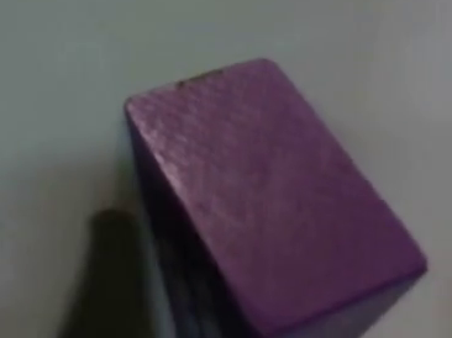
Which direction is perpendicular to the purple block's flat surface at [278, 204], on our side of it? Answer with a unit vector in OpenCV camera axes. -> [0.26, -0.50, -0.82]
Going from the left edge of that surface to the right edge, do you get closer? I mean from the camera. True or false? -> False
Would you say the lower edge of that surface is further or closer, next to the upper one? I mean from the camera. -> Closer
